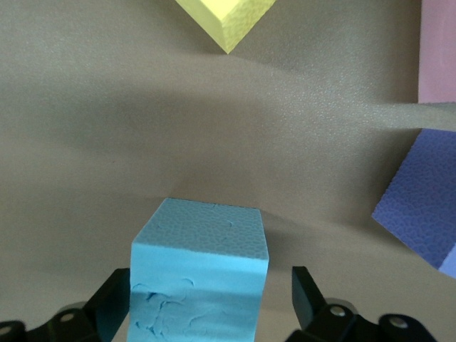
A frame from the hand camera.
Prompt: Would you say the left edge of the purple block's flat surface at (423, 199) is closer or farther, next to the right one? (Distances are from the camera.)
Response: Farther

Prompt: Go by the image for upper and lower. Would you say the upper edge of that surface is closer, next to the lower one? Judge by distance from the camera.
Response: Nope

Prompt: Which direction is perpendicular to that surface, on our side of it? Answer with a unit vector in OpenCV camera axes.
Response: x=-0.91, y=-0.39, z=-0.15

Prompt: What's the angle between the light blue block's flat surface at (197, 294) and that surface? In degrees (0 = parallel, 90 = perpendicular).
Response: 84°

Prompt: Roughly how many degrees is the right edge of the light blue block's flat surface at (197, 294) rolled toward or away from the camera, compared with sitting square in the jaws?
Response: Toward by 3°

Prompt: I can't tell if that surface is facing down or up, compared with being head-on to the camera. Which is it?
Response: Down

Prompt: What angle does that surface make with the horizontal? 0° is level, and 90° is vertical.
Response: 1°

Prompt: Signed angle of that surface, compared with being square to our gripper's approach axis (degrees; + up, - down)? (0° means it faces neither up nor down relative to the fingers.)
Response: -5

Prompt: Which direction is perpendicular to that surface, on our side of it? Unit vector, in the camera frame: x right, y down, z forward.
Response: x=-0.04, y=0.20, z=-0.98

